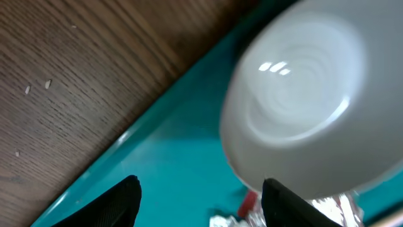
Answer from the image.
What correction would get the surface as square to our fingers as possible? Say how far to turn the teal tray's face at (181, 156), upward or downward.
0 degrees.

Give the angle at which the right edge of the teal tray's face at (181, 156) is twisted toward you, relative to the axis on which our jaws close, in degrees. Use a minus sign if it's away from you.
-5

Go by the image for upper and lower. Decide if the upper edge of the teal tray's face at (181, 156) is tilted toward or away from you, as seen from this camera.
Toward me.

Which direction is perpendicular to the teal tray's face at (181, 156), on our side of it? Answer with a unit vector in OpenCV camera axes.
[0.08, 0.44, -0.89]

